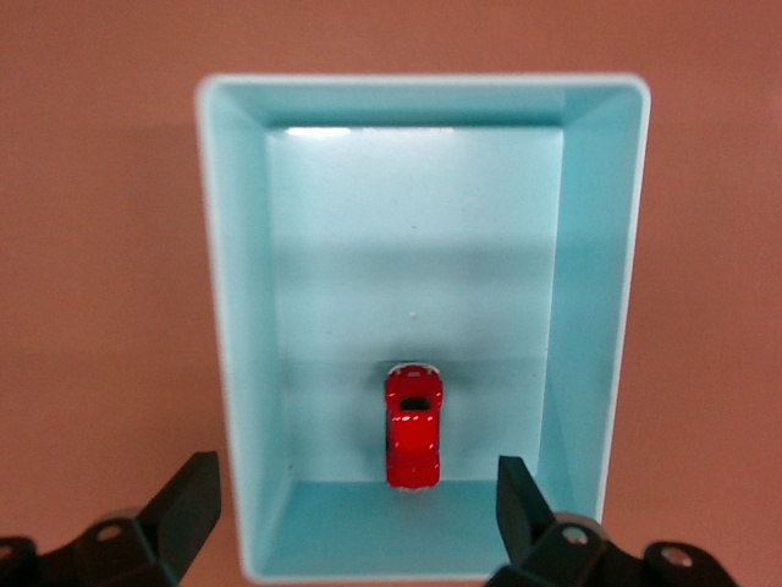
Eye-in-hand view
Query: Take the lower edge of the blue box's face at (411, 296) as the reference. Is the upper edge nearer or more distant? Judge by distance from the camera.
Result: nearer
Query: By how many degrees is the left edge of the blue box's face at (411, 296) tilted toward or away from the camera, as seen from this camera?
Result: 3° toward the camera
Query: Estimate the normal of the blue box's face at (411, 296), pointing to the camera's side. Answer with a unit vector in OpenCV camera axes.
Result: (0.01, 0.23, -0.97)
